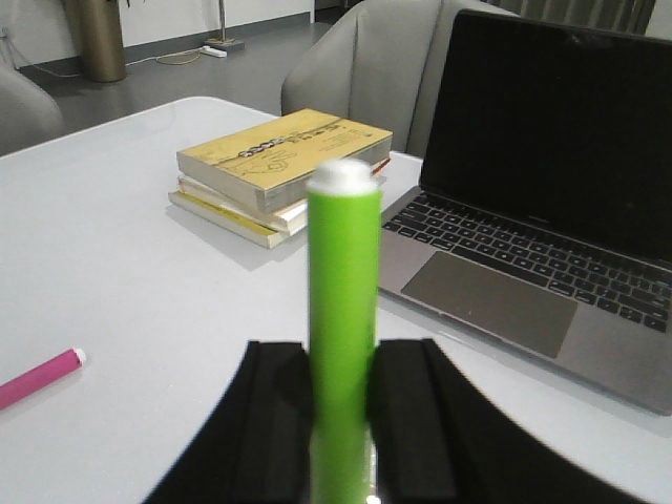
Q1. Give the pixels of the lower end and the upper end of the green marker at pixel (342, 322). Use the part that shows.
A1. (340, 503) and (344, 160)

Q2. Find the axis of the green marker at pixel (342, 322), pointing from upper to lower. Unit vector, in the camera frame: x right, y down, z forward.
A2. (-0.01, 0.94, 0.35)

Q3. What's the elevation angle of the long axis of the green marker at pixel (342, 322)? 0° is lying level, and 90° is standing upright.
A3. 76°.

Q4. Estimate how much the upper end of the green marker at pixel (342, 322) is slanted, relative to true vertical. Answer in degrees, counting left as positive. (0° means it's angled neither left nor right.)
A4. 2

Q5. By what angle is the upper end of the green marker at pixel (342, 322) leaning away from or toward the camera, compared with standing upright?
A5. Away from the camera by 14°.

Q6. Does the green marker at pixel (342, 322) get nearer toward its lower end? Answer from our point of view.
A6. No.

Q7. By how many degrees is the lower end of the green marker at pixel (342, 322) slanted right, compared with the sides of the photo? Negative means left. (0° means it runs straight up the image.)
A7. -1

